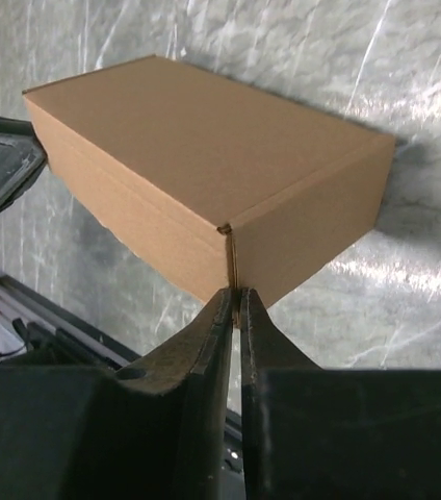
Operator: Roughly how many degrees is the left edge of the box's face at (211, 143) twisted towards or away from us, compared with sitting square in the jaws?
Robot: 1 degree away
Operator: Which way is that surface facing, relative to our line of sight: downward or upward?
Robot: up
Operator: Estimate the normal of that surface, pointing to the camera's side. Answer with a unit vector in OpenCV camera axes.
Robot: [-0.07, -0.75, -0.65]
